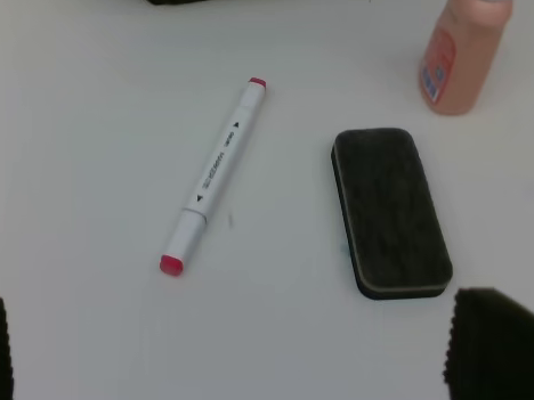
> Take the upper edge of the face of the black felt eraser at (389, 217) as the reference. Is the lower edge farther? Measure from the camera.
No.
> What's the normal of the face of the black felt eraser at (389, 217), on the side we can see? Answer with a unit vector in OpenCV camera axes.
x=0.07, y=-0.53, z=-0.85
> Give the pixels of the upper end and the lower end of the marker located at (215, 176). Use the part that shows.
(262, 80) and (167, 273)
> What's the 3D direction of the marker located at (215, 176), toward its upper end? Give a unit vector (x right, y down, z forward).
x=0.34, y=-0.78, z=0.52
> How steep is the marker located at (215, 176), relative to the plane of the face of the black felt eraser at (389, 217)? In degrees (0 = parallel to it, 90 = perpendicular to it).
0 degrees.
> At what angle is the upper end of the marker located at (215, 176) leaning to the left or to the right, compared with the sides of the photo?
26 degrees to the right.
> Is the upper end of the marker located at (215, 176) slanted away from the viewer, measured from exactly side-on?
Yes.
